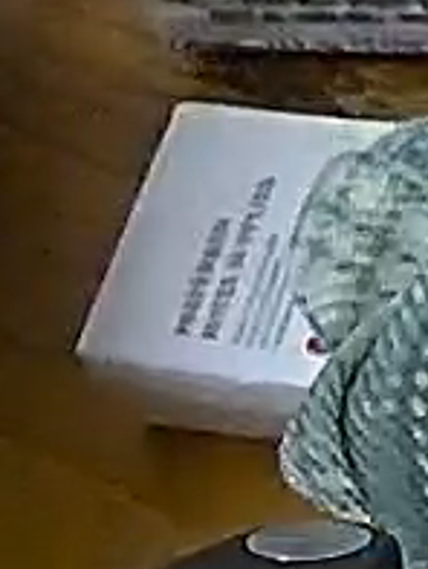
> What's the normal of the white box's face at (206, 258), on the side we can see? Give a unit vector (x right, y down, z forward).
[-0.39, -0.54, -0.74]
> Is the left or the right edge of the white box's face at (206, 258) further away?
left
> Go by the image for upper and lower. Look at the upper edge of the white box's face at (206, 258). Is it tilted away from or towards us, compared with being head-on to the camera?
away
